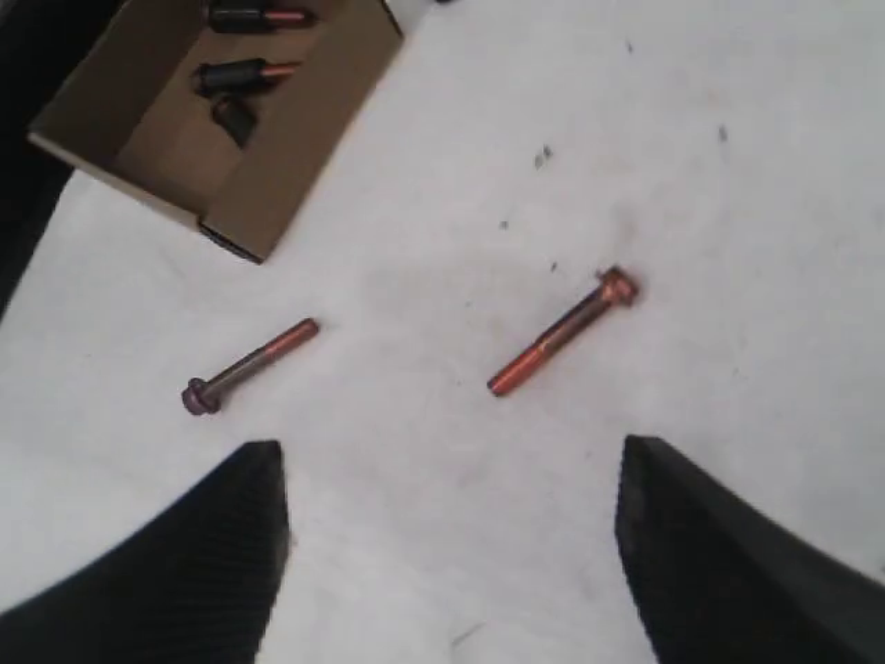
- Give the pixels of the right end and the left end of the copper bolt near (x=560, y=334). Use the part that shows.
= (x=630, y=275) and (x=492, y=392)
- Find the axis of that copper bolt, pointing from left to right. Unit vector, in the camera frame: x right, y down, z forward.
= [0.75, -0.65, -0.13]
